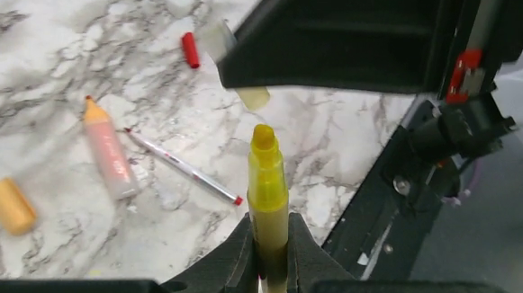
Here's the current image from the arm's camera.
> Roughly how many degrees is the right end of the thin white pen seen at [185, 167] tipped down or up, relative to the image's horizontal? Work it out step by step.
Ends: right [241, 202]; left [123, 130]
Result: 31° down
